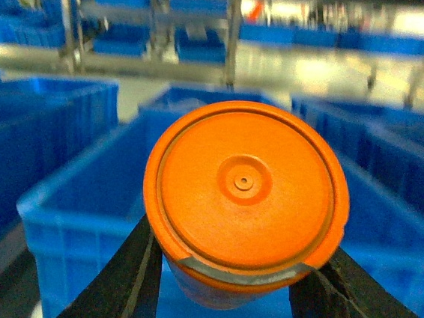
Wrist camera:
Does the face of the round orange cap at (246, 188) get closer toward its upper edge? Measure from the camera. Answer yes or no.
no

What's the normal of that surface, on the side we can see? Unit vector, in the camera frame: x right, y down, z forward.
x=0.06, y=-0.24, z=-0.97

